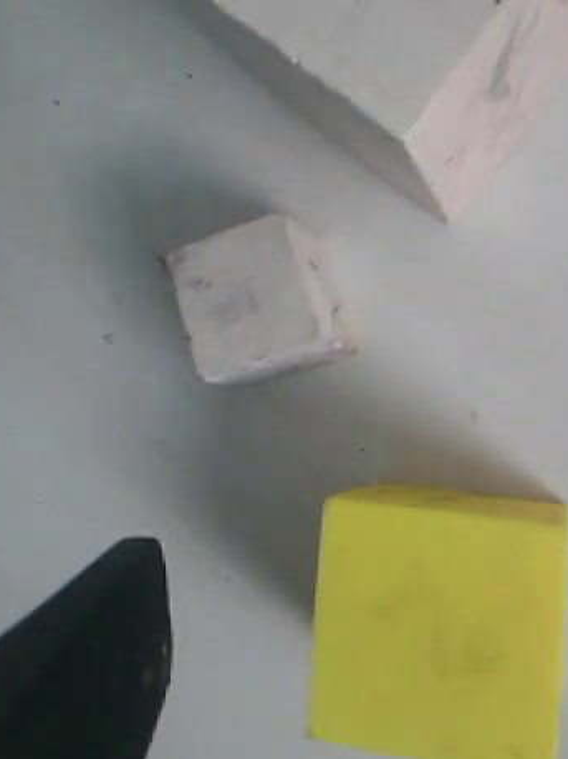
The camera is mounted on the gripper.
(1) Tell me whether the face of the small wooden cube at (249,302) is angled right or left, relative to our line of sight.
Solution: left
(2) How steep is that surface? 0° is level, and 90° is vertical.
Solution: 1 degree
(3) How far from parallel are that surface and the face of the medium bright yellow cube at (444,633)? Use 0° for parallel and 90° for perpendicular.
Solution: 2 degrees
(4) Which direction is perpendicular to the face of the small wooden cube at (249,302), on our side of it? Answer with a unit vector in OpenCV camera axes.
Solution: x=-0.36, y=-0.04, z=-0.93
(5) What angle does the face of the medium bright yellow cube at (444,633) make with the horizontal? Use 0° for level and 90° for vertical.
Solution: 1 degree
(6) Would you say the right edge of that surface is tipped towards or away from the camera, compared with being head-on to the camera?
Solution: towards
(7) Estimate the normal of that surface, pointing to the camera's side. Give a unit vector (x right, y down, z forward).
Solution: x=-0.33, y=-0.05, z=-0.94
